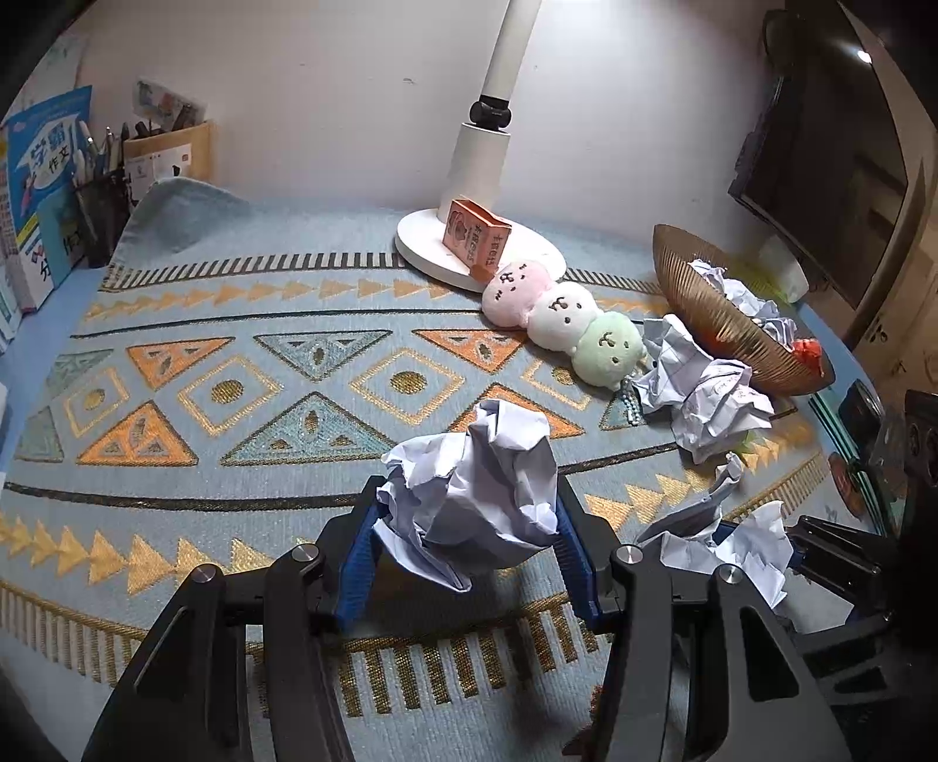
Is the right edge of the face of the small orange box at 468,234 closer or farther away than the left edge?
closer
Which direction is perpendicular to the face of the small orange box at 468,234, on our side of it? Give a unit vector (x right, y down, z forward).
(-0.82, 0.19, -0.53)
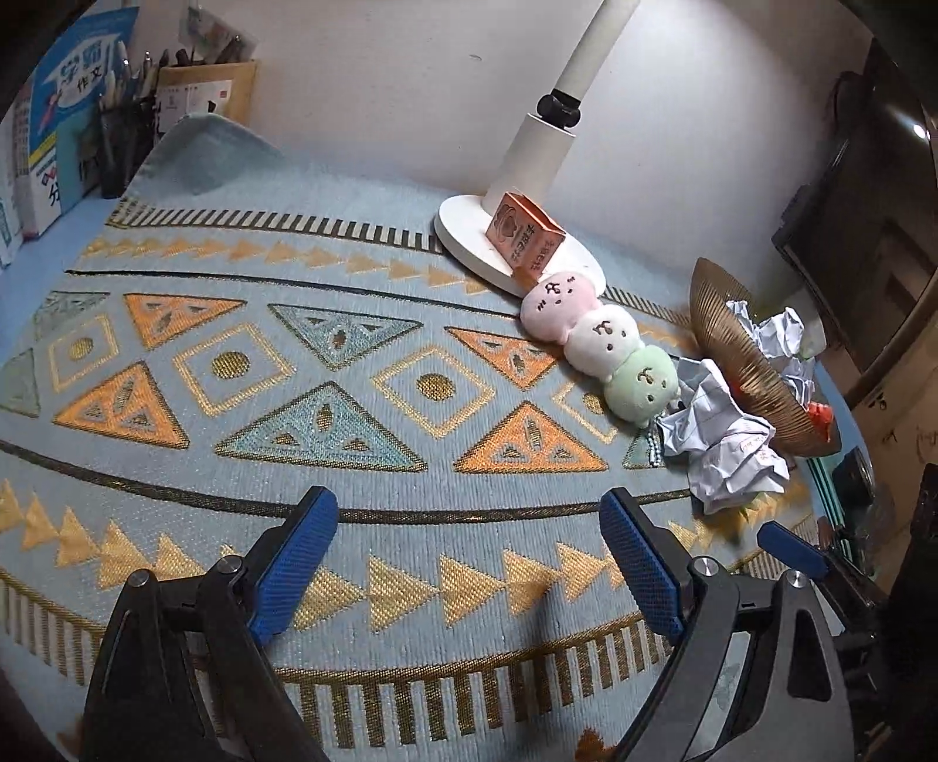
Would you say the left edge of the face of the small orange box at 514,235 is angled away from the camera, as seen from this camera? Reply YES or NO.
YES
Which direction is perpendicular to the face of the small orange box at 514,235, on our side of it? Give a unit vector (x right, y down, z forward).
(-0.84, 0.08, -0.54)
